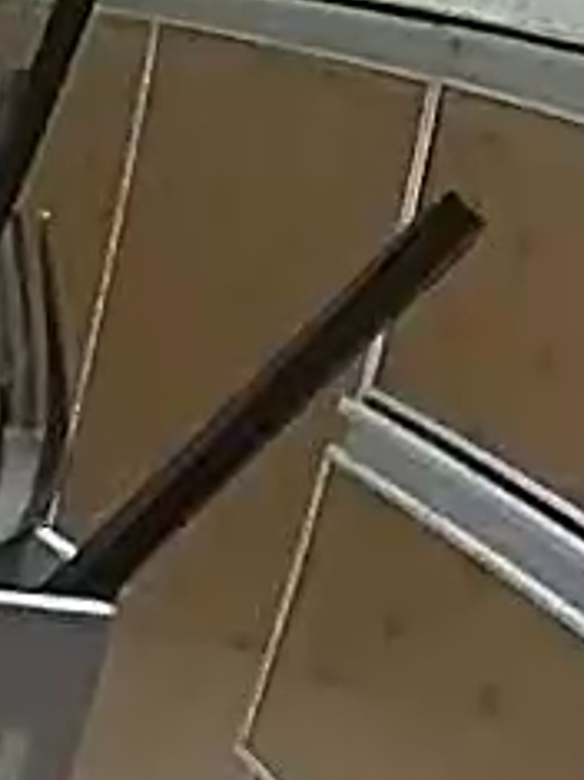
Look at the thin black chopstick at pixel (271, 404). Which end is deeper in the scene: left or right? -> Left.
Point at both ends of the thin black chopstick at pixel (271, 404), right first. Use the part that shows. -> (472, 203) and (66, 605)
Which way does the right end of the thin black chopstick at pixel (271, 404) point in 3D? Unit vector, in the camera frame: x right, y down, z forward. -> [0.70, -0.67, -0.24]
